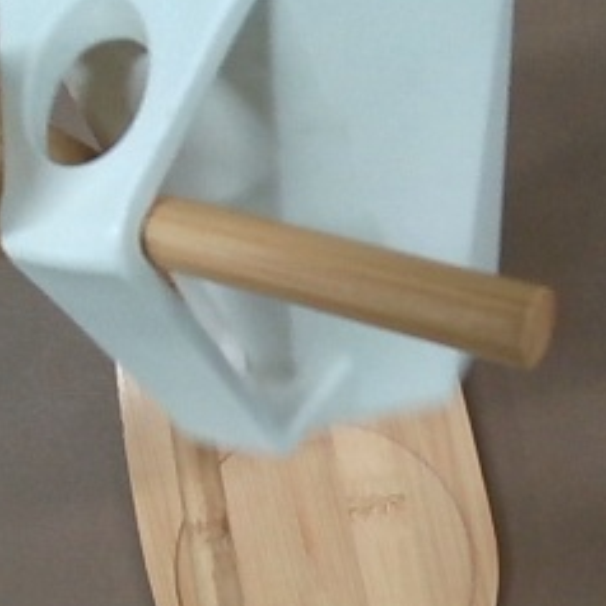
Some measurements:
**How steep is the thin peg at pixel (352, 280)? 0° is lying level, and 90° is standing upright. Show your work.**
Ends: right (551, 338); left (146, 220)
Axis, left to right (right, down, forward): x=0.83, y=0.25, z=-0.49
Up: x=-0.15, y=-0.03, z=-0.99
Result: 21°.

